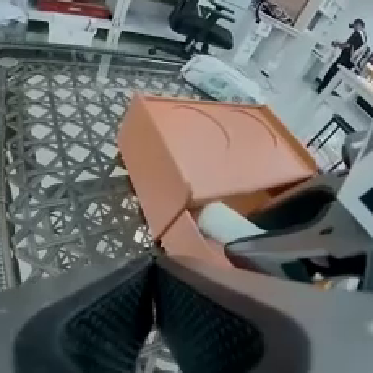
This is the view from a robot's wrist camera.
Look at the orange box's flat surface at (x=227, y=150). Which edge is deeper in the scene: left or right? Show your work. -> Normal (right, down, forward): x=0.45, y=-0.56, z=-0.70
Result: The right edge
